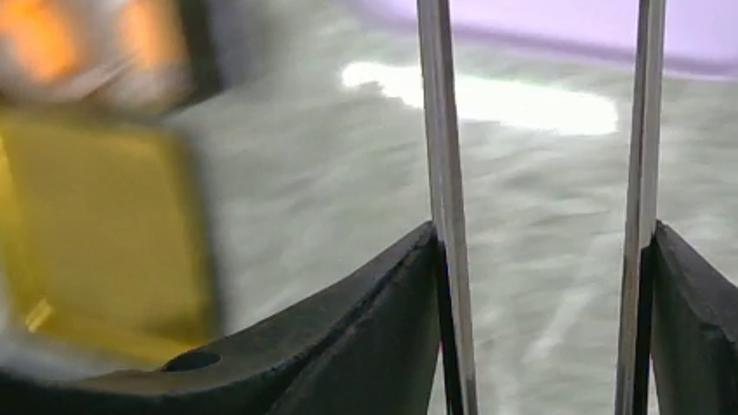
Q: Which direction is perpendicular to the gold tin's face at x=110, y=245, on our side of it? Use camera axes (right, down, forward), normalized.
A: (-0.49, 0.40, -0.77)
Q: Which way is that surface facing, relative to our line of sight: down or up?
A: down
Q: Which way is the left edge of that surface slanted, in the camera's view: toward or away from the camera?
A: away
